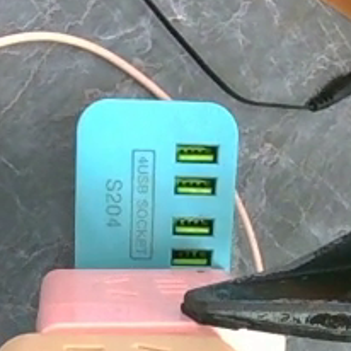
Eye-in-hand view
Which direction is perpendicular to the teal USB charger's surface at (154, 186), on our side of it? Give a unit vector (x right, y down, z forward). x=0.11, y=0.07, z=-0.99
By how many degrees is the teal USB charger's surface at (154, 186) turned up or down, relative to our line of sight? 5° down
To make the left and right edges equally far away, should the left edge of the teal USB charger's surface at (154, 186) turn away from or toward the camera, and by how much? turn it 5° away from the camera
